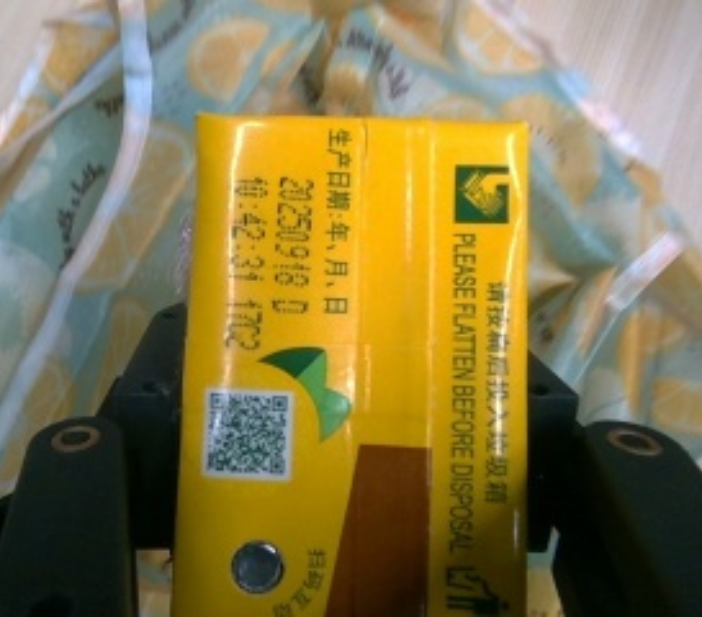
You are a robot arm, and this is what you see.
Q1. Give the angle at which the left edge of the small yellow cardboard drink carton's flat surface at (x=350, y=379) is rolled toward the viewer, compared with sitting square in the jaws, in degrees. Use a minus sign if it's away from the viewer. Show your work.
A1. Normal (right, down, forward): [0.15, -0.11, -0.98]
Line between the fingertips: [0.99, 0.00, 0.14]
Result: 0

